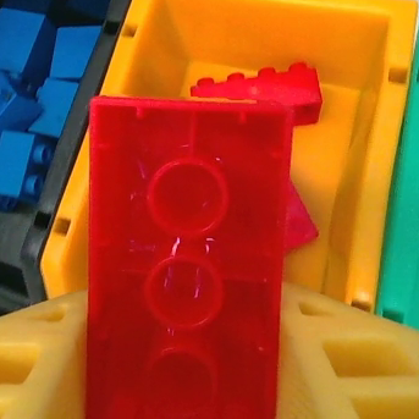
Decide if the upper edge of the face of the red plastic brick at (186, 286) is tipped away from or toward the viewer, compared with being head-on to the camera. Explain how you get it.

Normal (right, down, forward): [0.01, 0.21, -0.98]
Result: toward

